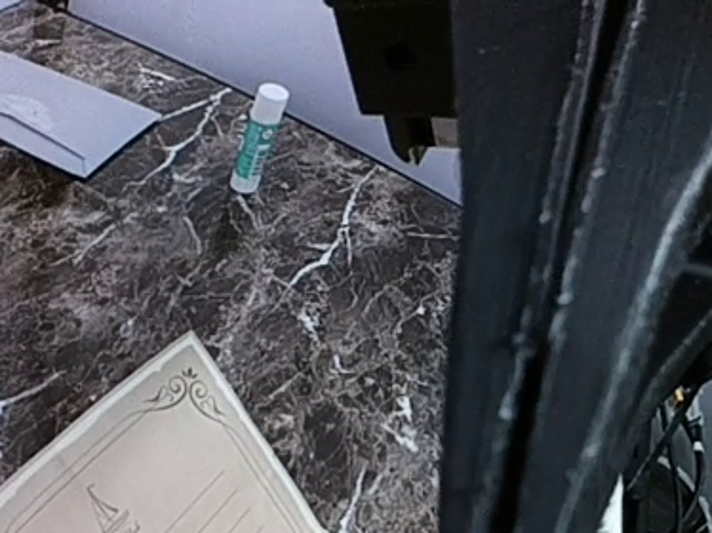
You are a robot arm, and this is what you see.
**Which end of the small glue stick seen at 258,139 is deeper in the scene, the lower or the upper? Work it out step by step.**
Ends: upper 276,85; lower 242,193
Axis, lower to upper (right, down, forward): (0.31, -0.72, -0.62)
Result: The lower end.

